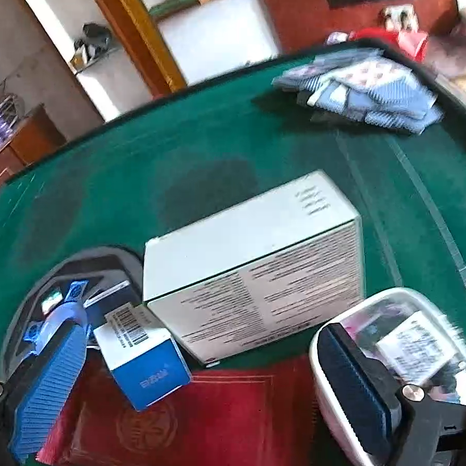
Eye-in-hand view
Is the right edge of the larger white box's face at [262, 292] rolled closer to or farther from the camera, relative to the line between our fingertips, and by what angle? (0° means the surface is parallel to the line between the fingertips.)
7 degrees farther from the camera
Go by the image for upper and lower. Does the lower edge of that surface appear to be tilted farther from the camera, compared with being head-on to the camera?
yes
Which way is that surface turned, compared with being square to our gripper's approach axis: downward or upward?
downward
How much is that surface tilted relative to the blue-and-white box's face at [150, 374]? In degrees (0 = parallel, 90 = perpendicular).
25 degrees
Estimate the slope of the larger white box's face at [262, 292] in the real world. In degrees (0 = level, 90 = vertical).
83 degrees
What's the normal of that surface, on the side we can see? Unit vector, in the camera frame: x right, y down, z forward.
(0.21, 0.57, -0.79)
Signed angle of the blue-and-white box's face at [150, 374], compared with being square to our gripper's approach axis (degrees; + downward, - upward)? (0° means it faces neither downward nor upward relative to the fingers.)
2
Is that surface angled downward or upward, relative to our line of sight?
downward
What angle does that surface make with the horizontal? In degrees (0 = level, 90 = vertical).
76 degrees
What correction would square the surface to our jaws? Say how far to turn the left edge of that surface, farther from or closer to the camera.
turn it 25 degrees farther from the camera
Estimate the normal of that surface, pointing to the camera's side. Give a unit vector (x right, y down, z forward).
(0.51, 0.26, -0.82)
